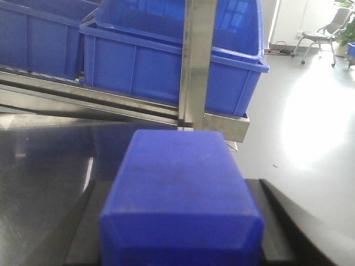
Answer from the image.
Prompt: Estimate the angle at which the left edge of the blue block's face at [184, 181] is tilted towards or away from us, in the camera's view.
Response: towards us by 2°

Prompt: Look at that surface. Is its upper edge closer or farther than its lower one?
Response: farther

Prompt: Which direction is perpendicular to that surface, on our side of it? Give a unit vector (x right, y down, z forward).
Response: (0.00, -0.92, -0.40)

